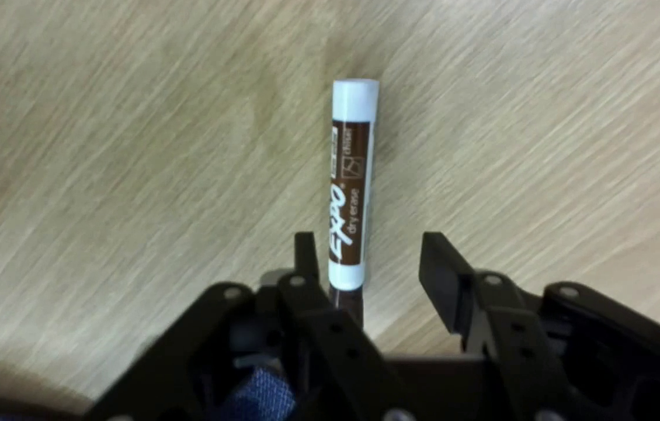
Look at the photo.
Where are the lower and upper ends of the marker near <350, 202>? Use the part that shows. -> <343, 324> and <357, 79>
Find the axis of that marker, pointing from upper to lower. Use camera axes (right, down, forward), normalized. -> x=-0.03, y=0.92, z=0.40
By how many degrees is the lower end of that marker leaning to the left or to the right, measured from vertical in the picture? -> 3° to the left
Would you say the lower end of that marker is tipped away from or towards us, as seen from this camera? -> away from us
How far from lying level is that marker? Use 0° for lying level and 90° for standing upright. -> 1°
